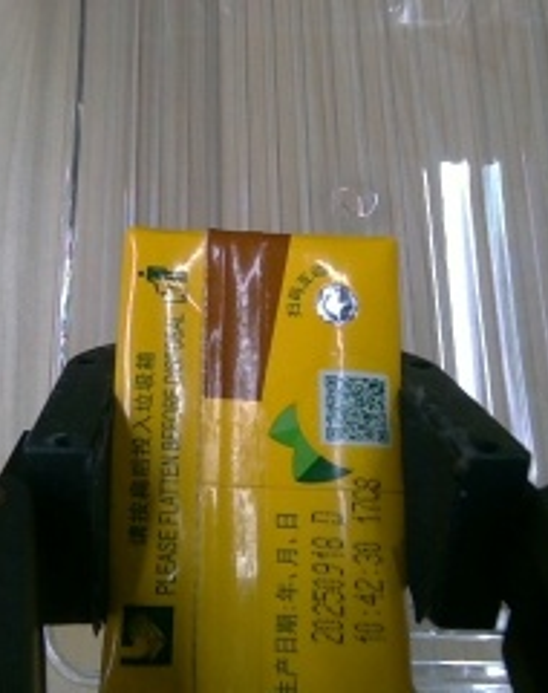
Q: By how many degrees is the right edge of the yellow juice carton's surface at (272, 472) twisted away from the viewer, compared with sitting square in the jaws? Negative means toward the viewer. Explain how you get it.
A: Normal (right, down, forward): x=0.14, y=-0.14, z=-0.98
Line between the fingertips: x=0.99, y=0.01, z=0.15
Result: -1
